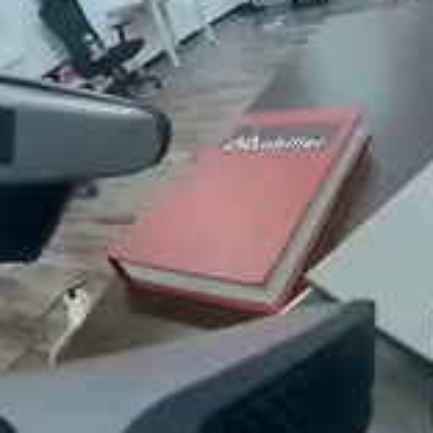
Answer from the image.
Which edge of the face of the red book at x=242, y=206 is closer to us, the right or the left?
right
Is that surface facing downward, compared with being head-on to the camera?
no
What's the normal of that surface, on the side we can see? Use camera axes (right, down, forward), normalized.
[-0.40, -0.74, -0.54]
